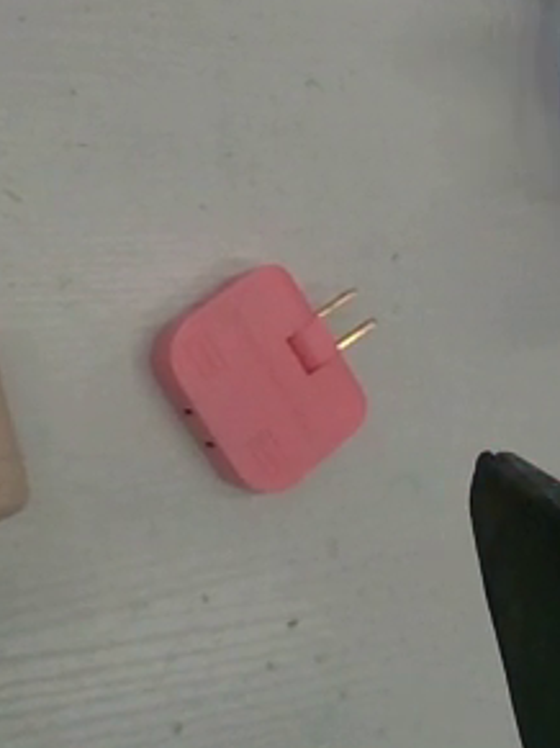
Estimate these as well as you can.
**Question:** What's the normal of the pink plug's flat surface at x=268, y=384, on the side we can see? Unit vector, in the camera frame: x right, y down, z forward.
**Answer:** [0.47, -0.05, -0.88]

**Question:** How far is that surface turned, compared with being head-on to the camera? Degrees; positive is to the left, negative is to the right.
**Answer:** -27

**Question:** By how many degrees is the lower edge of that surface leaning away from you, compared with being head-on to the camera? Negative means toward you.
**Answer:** -3

